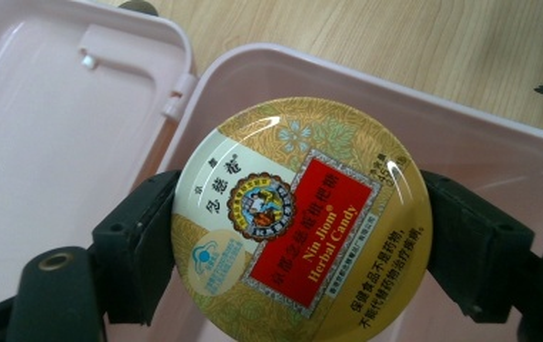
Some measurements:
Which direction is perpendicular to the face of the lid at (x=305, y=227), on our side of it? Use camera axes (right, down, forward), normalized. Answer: (-0.05, 0.04, -1.00)
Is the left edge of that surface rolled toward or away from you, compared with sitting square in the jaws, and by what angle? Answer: 4 degrees away
